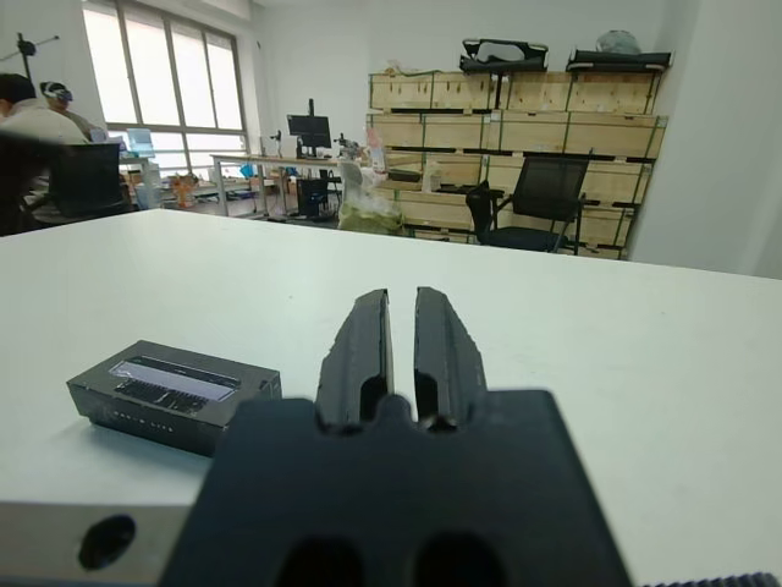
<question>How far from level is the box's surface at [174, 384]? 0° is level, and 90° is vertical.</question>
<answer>8 degrees</answer>
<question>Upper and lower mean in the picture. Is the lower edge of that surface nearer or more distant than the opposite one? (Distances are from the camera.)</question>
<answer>nearer</answer>
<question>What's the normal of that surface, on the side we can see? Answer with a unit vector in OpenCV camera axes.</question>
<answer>x=0.00, y=-0.88, z=-0.48</answer>
